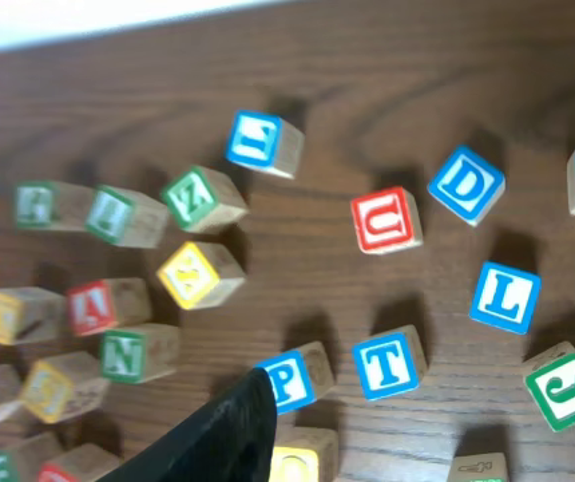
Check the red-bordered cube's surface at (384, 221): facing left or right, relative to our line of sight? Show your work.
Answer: Normal (right, down, forward): (-0.49, -0.06, -0.87)
Result: left
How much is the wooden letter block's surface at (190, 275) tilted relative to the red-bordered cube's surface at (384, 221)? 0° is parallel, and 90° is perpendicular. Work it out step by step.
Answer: Normal (right, down, forward): (-0.48, -0.05, -0.88)
Other normal: (-0.49, -0.06, -0.87)
Result: 1 deg
